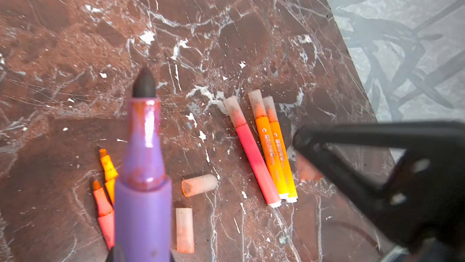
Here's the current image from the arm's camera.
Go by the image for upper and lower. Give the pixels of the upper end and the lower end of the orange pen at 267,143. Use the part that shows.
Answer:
253,90 and 283,199
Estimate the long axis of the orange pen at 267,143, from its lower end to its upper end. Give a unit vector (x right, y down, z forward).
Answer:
(-0.23, -0.95, 0.19)
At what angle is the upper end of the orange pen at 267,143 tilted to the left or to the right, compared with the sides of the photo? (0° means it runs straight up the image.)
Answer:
To the left by 16°.
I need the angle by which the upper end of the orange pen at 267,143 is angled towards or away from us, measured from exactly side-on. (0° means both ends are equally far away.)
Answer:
Away from us by 7°.
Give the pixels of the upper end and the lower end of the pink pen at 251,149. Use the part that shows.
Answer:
228,97 and 276,207
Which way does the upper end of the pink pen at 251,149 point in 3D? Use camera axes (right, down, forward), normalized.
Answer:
(-0.40, -0.92, -0.03)
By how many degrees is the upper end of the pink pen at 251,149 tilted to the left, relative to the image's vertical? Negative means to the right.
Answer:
24
